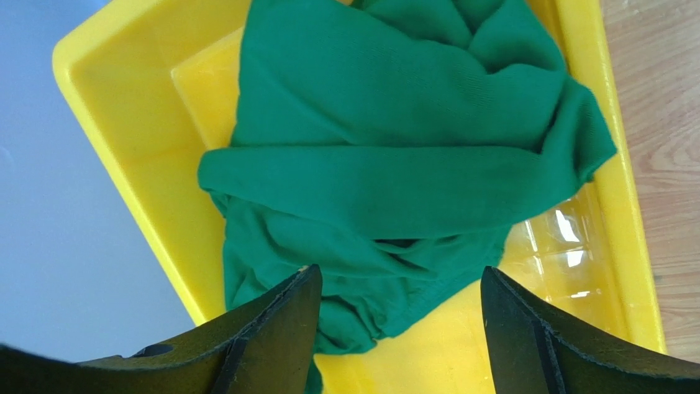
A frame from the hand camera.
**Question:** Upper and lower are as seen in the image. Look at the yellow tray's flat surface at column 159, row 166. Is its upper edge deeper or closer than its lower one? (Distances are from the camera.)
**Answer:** Deeper

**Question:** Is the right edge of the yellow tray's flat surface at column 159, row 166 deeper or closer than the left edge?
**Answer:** Deeper

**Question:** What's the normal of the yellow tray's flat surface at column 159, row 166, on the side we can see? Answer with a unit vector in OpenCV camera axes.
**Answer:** x=0.79, y=-0.22, z=-0.57

